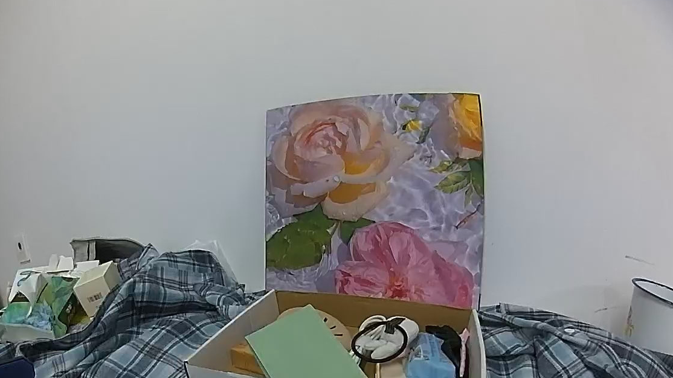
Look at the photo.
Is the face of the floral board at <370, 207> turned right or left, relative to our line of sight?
left
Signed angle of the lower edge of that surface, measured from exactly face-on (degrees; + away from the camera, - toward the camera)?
-7
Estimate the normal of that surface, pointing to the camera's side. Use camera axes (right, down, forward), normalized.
[-0.37, -0.15, -0.92]
